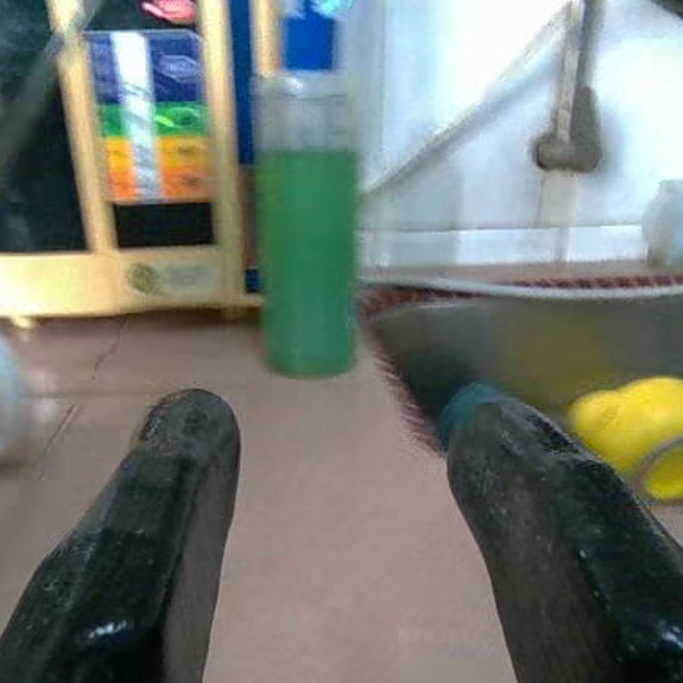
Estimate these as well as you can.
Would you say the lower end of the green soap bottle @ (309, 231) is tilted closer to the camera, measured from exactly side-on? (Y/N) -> N
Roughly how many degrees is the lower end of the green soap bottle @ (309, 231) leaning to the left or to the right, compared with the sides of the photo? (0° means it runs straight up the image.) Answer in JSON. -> {"direction": "right", "degrees": 2}
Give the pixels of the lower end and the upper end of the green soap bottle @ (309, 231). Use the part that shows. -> (315, 374) and (303, 72)
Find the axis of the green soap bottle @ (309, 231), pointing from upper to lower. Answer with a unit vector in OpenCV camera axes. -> (0.02, 0.93, 0.37)
